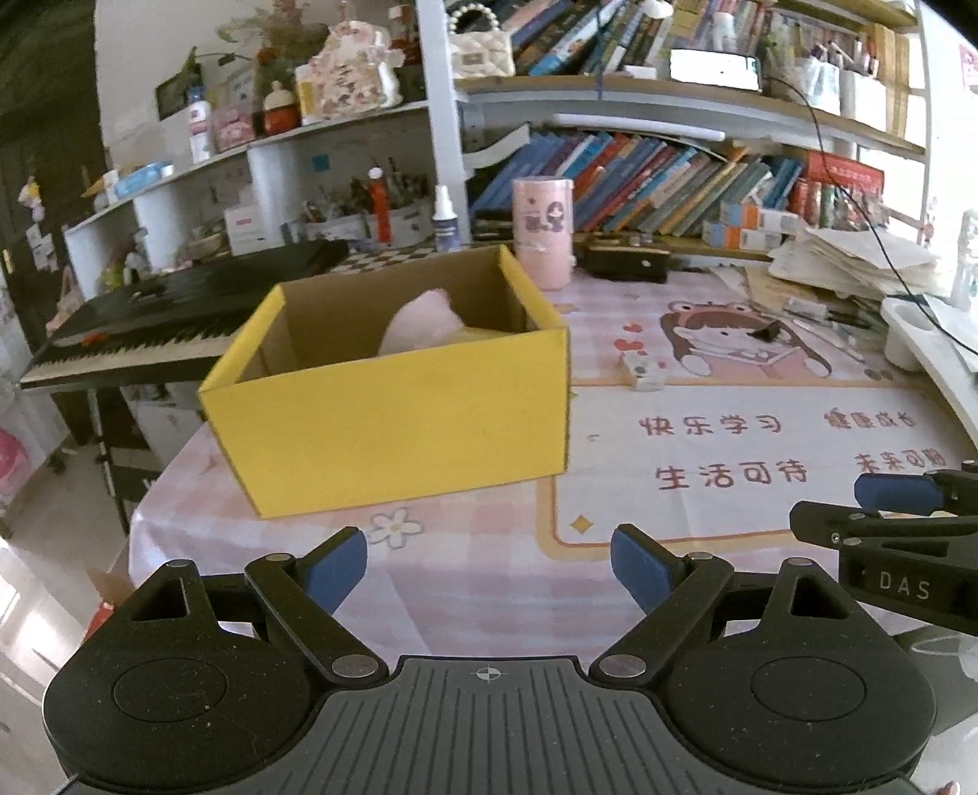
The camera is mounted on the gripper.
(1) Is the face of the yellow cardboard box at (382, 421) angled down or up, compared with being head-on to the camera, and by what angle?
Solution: 36 deg down.
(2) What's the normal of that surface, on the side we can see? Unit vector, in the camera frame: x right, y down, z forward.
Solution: [0.16, 0.54, -0.82]
